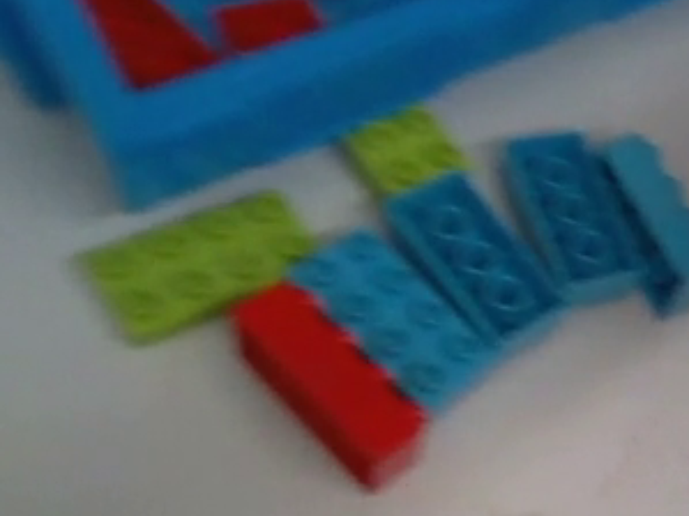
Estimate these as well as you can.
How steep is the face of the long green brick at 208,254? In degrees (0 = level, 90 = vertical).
2 degrees
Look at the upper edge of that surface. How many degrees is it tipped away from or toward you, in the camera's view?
away by 29 degrees
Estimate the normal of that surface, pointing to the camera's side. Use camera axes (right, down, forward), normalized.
[0.04, -0.48, -0.88]
